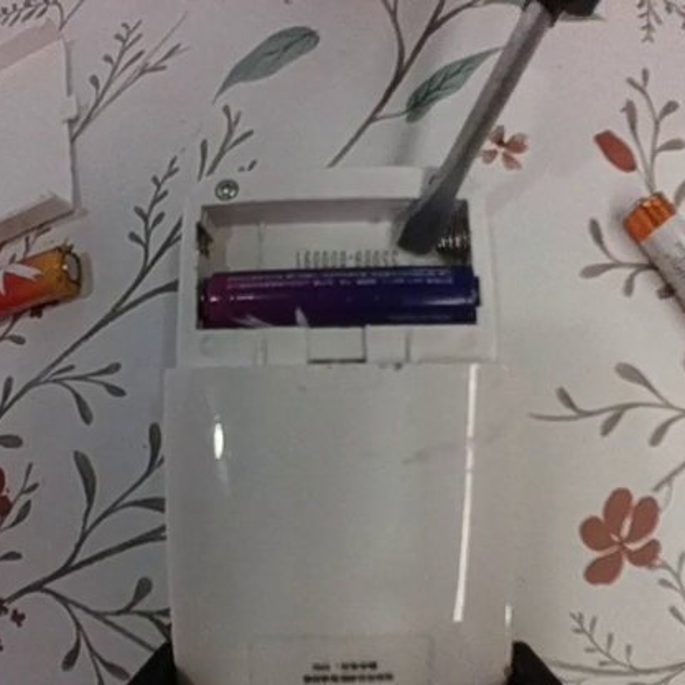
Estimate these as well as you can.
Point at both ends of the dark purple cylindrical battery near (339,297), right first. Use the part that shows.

(479,296) and (199,302)

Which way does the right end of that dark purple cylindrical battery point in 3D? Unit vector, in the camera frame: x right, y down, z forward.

(1.00, -0.02, -0.03)

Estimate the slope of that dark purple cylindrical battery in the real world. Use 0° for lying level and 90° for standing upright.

2°

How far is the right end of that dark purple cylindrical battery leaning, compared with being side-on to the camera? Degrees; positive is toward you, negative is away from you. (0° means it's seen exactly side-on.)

2

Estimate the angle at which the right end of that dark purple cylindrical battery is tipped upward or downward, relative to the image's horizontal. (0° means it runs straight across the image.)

Up by 1°

